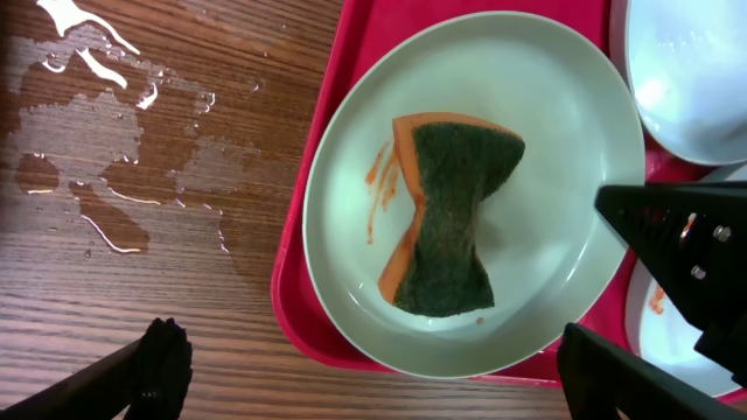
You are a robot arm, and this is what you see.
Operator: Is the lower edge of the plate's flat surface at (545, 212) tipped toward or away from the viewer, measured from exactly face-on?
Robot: Away.
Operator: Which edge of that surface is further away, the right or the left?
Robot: Right.
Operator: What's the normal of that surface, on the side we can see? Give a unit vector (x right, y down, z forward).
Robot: x=0.25, y=0.27, z=-0.93
